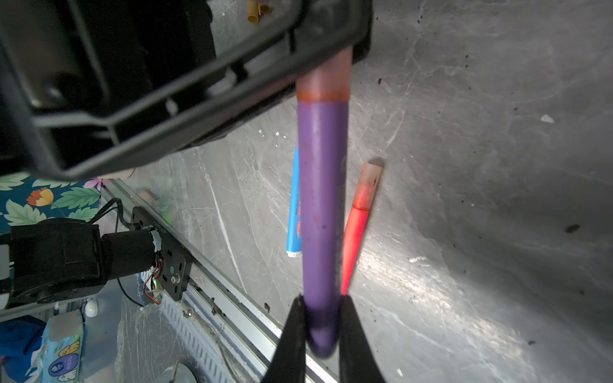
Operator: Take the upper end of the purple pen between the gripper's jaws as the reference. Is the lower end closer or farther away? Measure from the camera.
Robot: Farther away.
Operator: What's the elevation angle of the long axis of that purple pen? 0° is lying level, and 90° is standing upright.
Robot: 16°.
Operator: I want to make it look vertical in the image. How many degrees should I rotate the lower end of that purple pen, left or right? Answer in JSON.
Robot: {"turn": "right", "degrees": 1}
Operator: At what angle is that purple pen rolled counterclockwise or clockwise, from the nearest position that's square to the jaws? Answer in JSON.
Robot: {"direction": "clockwise", "degrees": 1}
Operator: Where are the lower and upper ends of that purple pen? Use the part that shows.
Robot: 320,358 and 324,48
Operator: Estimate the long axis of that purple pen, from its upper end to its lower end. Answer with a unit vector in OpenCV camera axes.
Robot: (0.01, 0.95, 0.31)
